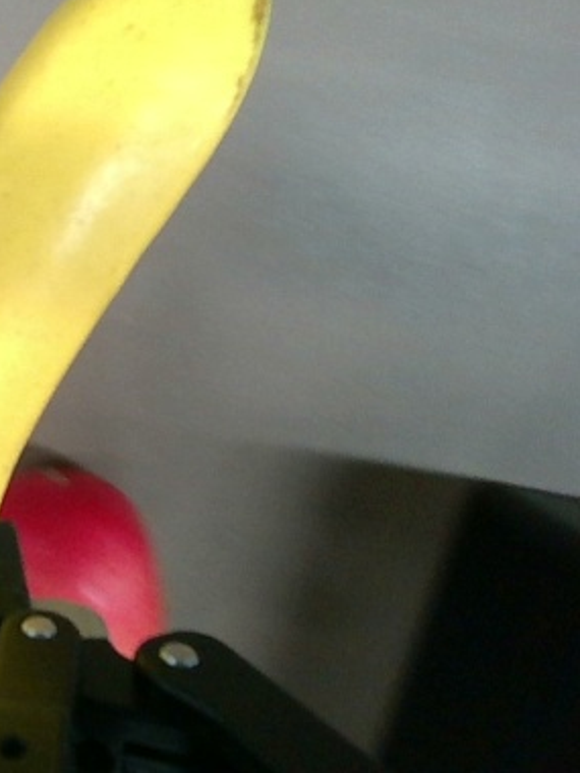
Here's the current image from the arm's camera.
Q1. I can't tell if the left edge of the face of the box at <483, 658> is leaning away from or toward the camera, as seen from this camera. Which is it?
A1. away

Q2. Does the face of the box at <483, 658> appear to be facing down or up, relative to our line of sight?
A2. up

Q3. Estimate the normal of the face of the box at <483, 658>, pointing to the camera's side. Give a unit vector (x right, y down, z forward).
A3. x=-0.93, y=-0.20, z=-0.32

